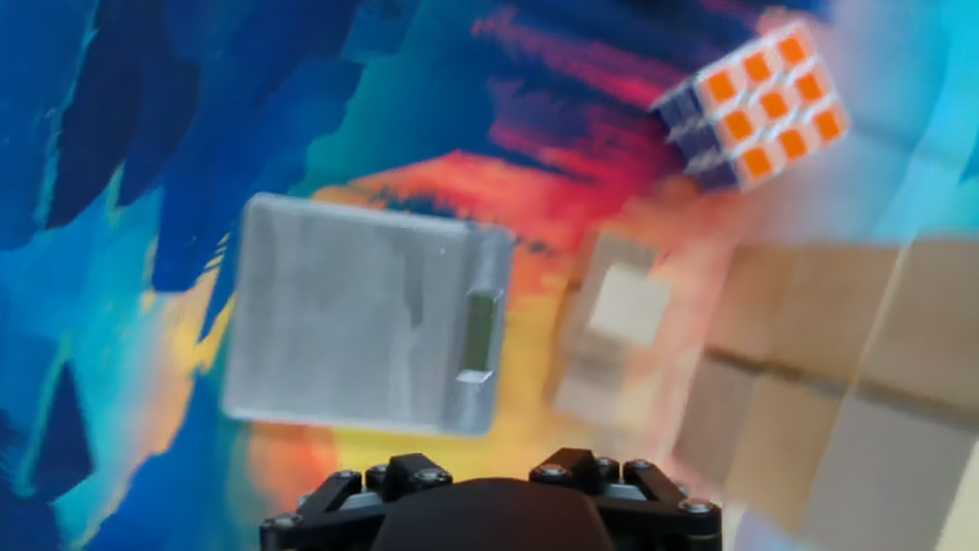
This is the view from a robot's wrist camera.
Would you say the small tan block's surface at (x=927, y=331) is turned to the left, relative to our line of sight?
Yes.
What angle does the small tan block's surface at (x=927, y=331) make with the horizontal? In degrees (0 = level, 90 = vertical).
89 deg.
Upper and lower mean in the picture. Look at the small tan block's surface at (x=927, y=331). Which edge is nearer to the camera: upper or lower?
Lower.
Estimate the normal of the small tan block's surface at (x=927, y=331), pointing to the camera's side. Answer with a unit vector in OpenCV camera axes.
[-0.93, -0.34, -0.15]
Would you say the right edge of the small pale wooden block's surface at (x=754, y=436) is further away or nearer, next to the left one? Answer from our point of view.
Nearer.
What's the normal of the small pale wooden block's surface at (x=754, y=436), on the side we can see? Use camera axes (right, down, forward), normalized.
[-0.95, -0.30, -0.13]
